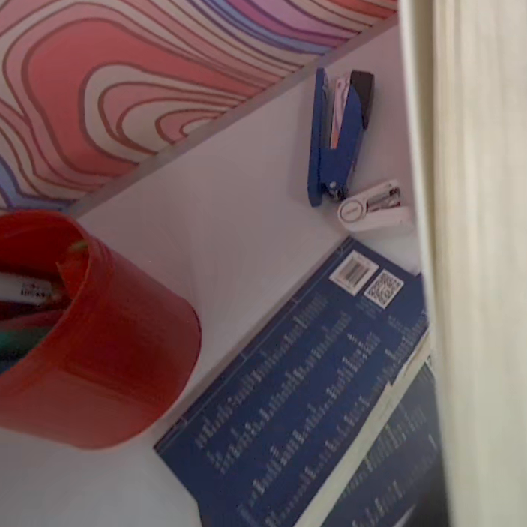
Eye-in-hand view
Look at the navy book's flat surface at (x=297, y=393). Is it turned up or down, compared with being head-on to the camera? up
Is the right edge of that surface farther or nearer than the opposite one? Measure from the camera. nearer
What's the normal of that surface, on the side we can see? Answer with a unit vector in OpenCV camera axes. x=-0.39, y=-0.57, z=-0.72
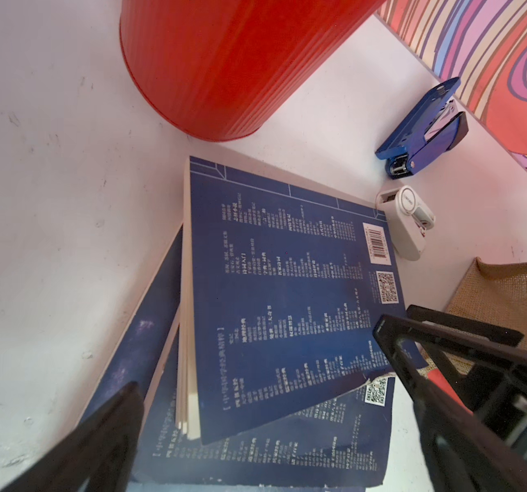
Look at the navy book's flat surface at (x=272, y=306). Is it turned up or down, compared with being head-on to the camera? up
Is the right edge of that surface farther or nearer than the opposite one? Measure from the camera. farther
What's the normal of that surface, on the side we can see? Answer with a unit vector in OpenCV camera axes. x=0.55, y=-0.29, z=-0.78
